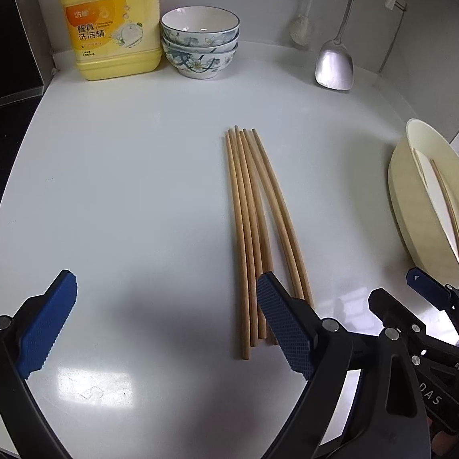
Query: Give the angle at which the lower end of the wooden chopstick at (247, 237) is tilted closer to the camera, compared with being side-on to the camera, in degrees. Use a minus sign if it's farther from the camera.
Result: 26
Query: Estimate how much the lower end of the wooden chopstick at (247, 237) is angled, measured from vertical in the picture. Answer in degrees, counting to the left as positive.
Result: -6
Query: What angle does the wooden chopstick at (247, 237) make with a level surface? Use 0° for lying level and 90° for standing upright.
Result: 0°
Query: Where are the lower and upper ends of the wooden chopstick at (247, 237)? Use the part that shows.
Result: (253, 346) and (232, 129)
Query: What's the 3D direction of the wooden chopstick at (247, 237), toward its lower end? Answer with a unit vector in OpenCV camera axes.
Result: x=0.07, y=0.91, z=-0.40
